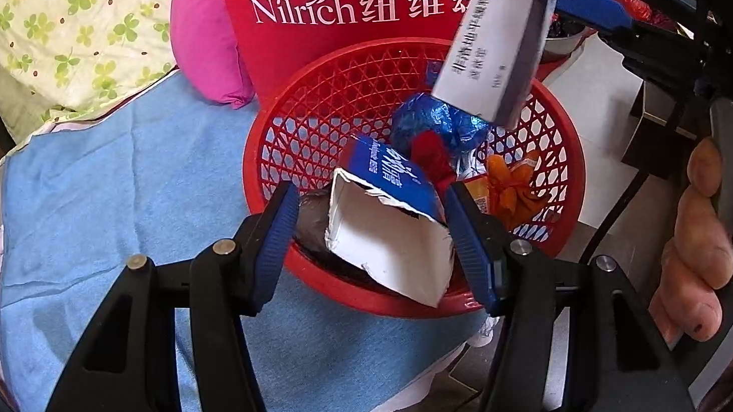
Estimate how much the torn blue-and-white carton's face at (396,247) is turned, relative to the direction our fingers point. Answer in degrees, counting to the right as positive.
-7

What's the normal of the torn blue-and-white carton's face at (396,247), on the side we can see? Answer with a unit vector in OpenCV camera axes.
[-0.09, -0.06, -0.99]

